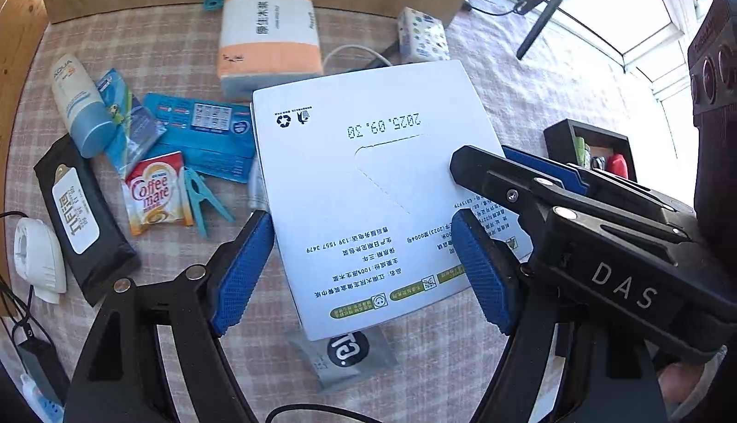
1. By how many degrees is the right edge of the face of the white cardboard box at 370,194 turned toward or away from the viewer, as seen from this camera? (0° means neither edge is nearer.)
10° away from the viewer
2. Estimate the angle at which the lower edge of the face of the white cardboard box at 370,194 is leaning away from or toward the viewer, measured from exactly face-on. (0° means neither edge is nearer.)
4° toward the viewer
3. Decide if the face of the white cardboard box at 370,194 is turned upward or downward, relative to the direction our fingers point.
upward
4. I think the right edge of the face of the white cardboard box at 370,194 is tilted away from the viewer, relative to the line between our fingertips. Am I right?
yes
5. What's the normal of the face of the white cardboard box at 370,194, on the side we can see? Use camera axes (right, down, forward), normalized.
(0.17, -0.02, -0.98)
